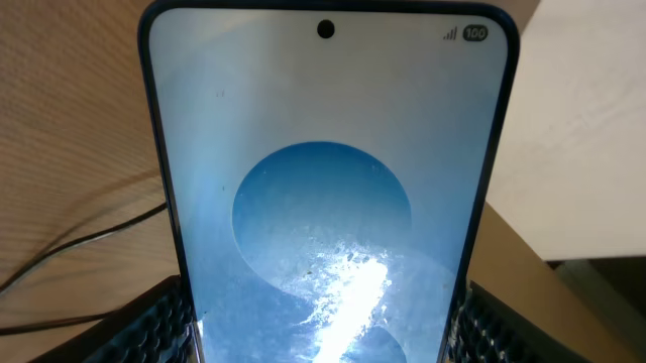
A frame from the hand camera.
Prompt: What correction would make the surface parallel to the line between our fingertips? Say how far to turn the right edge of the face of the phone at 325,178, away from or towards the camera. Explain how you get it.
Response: Normal (right, down, forward): x=-0.05, y=0.36, z=-0.93
Line between the fingertips: x=1.00, y=0.01, z=-0.01
Result: Turn it 2 degrees away from the camera.

